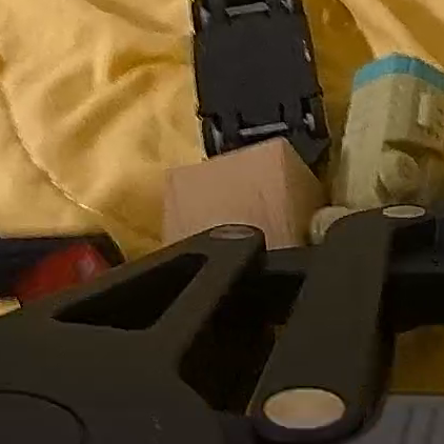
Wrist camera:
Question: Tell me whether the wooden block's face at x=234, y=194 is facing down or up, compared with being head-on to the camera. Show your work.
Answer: Normal (right, down, forward): [-0.40, -0.38, -0.84]
Result: Up

